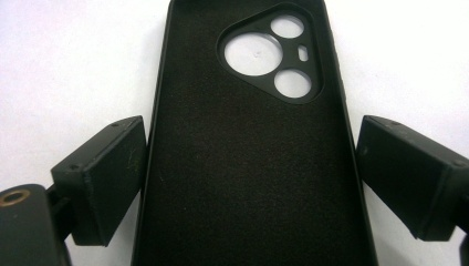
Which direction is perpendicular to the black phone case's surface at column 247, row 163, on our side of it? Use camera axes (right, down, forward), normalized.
(0.00, -0.38, -0.92)
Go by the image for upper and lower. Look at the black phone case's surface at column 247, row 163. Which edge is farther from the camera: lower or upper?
the upper edge
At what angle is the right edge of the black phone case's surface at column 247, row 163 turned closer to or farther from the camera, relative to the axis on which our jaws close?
0 degrees
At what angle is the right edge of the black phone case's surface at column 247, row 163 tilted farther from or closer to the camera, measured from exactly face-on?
farther from the camera by 3 degrees
